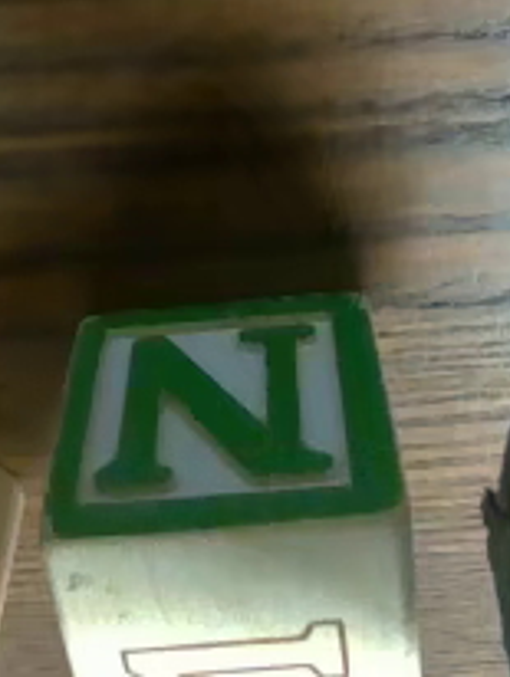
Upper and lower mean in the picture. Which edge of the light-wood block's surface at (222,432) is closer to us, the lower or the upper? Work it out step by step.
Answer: Normal (right, down, forward): x=-0.09, y=-0.77, z=-0.63
Result: The lower edge
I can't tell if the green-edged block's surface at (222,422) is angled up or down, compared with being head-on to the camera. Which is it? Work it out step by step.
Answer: Normal (right, down, forward): x=-0.09, y=-0.77, z=-0.63
Result: Up
